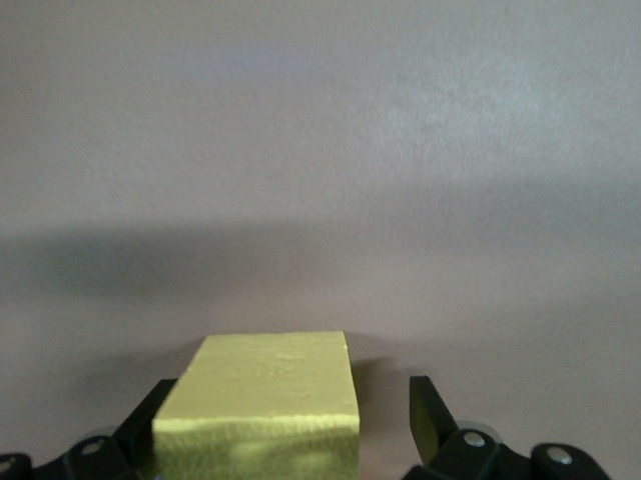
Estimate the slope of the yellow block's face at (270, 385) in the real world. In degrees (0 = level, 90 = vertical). 90°.
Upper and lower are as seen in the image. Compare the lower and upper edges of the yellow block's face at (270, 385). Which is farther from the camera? Upper.
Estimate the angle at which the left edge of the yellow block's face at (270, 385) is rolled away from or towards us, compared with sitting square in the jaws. 0°.
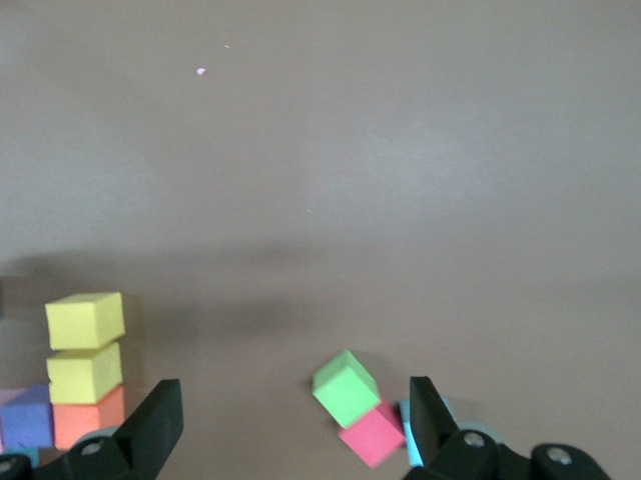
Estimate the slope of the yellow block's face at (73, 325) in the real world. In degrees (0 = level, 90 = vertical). 1°.
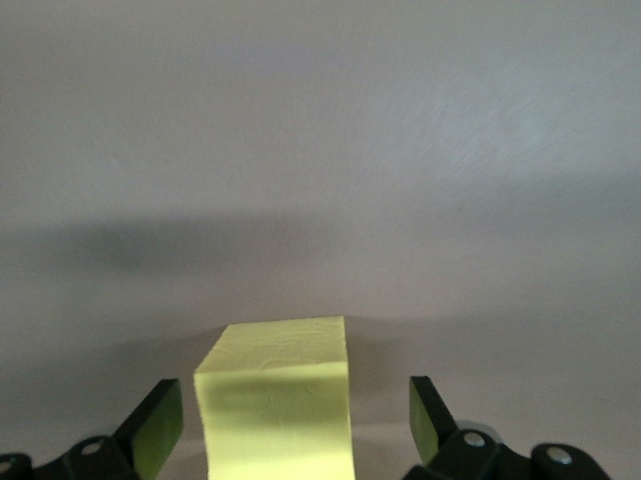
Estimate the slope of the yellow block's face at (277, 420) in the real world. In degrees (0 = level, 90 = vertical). 2°.
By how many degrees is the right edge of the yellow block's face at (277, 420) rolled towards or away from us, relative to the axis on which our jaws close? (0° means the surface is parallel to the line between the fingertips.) Towards by 1°.
